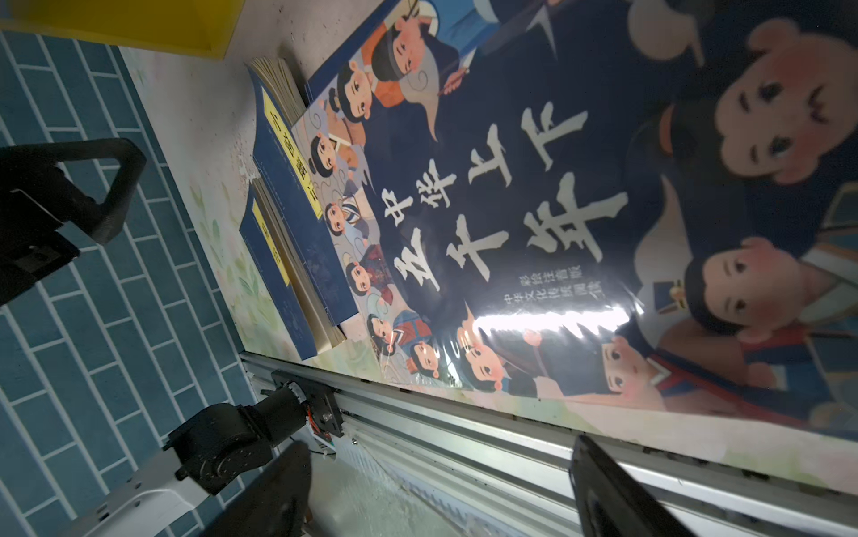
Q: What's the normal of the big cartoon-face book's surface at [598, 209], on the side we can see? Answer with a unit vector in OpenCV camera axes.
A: [-0.62, 0.29, -0.73]
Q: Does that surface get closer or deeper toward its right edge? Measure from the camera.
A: closer
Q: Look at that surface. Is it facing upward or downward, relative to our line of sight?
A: down
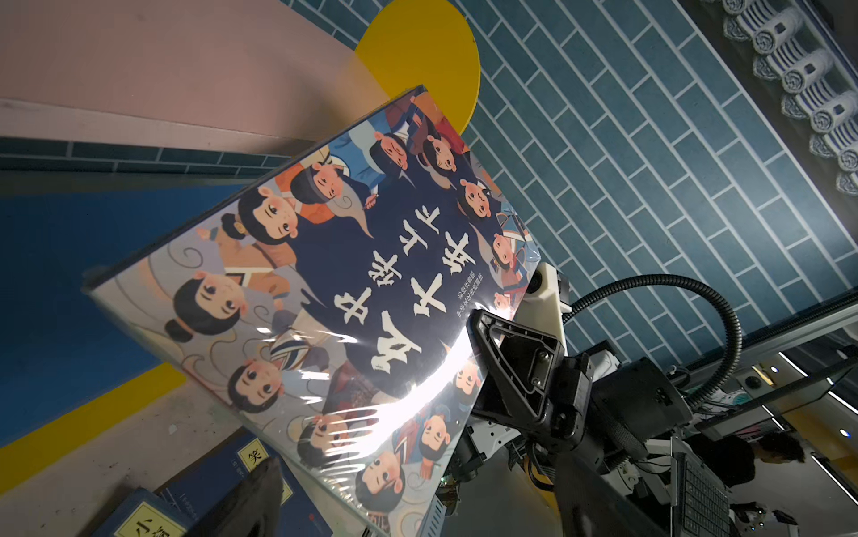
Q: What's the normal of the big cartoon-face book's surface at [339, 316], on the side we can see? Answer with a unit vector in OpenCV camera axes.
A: [0.63, -0.28, -0.73]
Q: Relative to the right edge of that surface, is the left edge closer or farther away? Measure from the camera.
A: closer
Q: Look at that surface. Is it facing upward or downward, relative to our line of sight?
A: up
